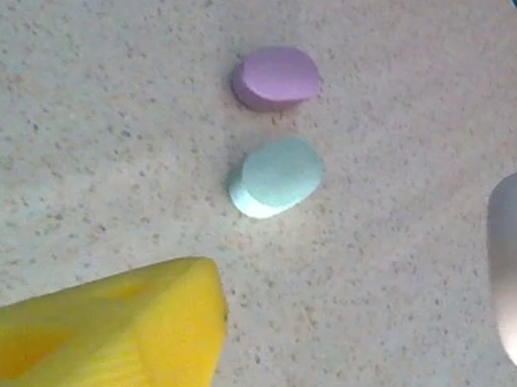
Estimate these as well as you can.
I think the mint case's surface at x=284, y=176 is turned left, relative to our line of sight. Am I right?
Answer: No
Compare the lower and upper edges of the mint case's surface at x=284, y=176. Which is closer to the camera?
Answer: Lower
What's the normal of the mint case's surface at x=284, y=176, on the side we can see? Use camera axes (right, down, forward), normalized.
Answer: x=0.43, y=-0.33, z=-0.84
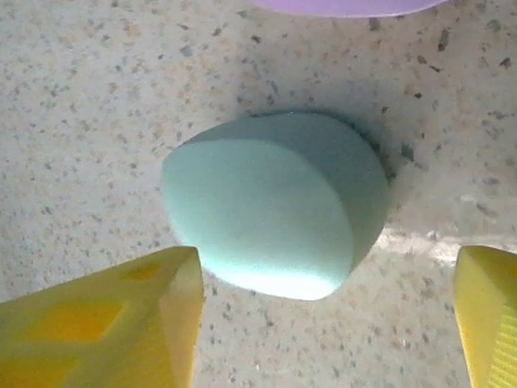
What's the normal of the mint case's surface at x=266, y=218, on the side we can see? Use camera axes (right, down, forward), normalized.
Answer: x=-0.63, y=0.42, z=-0.65
